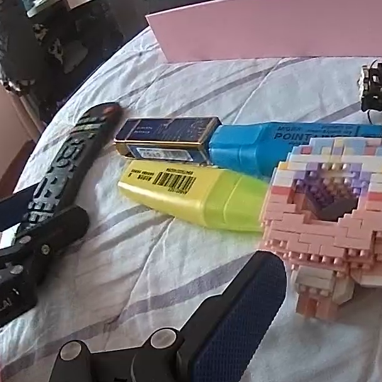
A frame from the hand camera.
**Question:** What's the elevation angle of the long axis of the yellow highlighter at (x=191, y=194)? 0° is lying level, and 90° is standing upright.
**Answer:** 0 deg

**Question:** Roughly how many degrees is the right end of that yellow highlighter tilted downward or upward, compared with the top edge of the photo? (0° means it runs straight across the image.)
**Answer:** downward by 13 deg

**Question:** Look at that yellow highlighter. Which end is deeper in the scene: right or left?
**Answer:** the left end

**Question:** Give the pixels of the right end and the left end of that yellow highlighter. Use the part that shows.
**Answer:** (x=265, y=209) and (x=119, y=176)

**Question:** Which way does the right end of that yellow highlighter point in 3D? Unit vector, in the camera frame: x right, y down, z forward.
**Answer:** (0.67, 0.13, -0.73)

